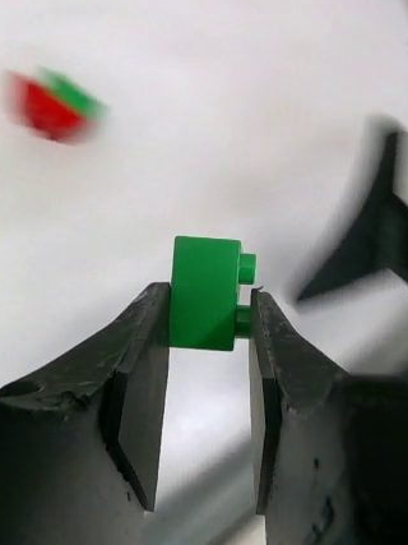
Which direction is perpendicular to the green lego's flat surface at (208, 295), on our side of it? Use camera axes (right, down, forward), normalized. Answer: (-0.09, -0.03, -1.00)
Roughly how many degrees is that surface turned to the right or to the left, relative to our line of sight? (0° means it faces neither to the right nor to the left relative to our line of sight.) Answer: 4° left
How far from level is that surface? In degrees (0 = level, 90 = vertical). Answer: 32°
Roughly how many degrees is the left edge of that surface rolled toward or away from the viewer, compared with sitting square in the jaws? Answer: 2° away
